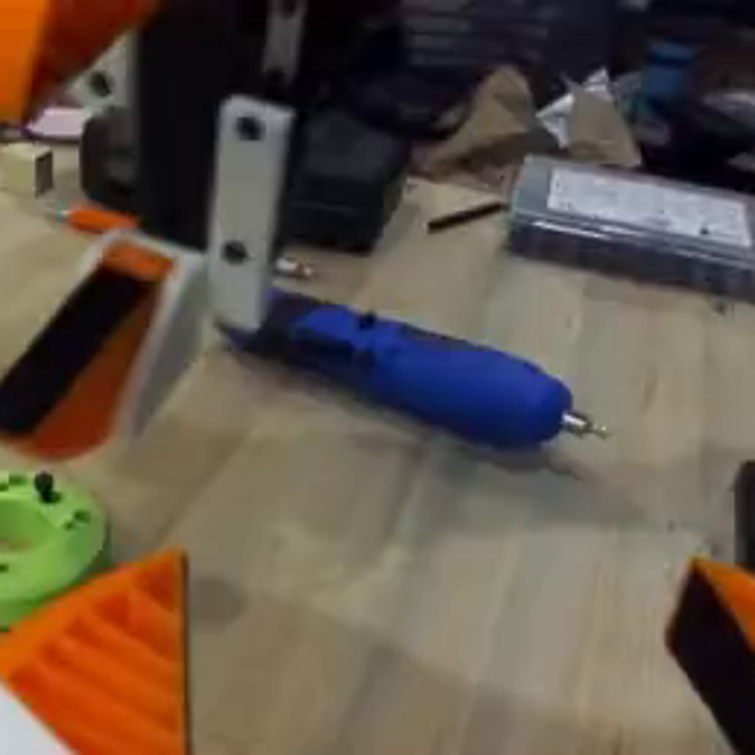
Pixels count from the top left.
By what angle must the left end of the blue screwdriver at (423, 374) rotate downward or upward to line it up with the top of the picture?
Turn it down by 18°.
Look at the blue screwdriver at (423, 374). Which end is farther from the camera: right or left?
Left.
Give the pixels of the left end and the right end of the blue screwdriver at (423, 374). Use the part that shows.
(249, 316) and (606, 435)
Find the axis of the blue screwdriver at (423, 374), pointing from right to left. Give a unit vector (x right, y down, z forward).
(-0.89, -0.32, 0.32)
